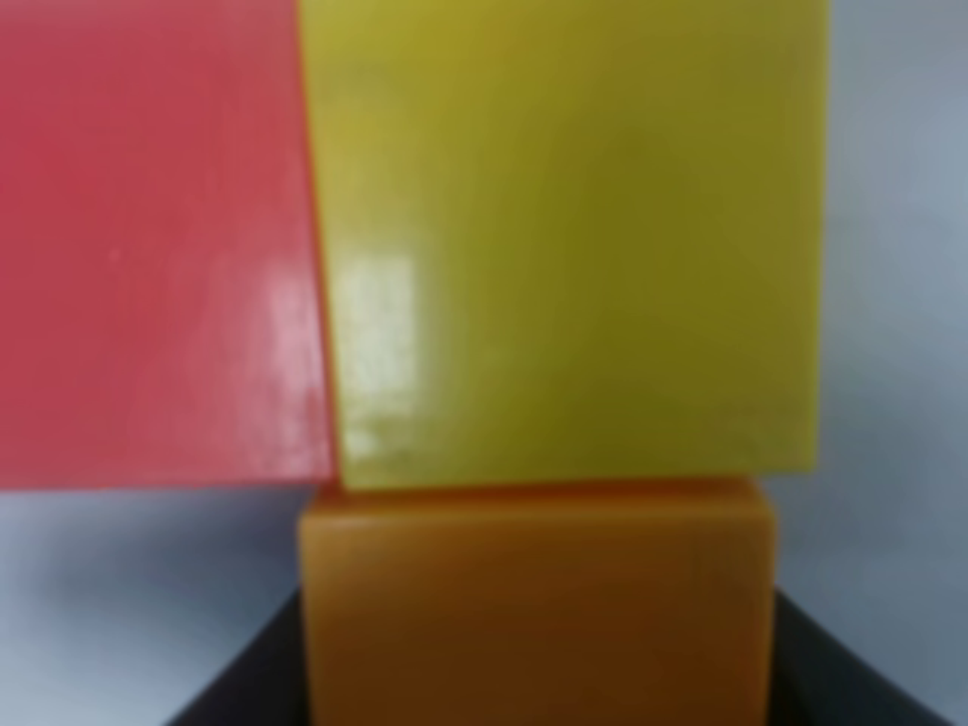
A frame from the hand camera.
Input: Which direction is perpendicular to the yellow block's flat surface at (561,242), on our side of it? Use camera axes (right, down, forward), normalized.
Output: [-0.06, 0.16, -0.98]
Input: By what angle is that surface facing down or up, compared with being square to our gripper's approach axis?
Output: up by 13 degrees
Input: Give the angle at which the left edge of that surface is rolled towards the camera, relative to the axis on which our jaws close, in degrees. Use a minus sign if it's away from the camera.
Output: -4
